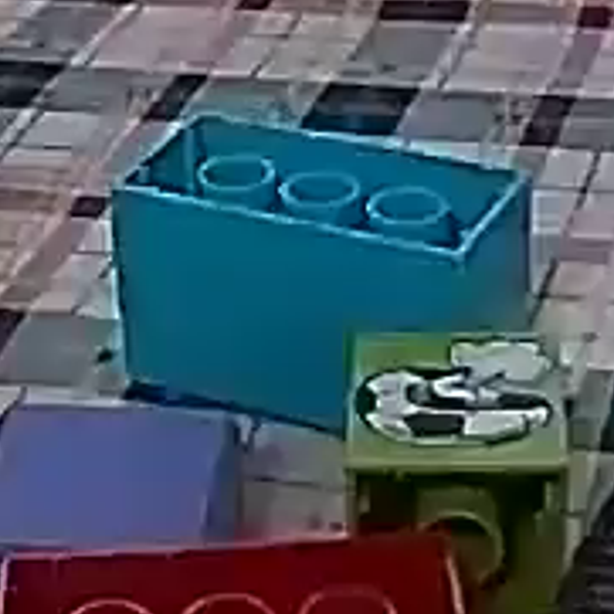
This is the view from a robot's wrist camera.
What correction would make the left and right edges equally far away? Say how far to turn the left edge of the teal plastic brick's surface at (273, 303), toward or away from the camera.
turn it toward the camera by 29°

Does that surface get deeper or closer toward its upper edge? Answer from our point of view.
closer

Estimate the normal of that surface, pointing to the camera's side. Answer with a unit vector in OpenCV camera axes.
(-0.42, 0.44, -0.80)

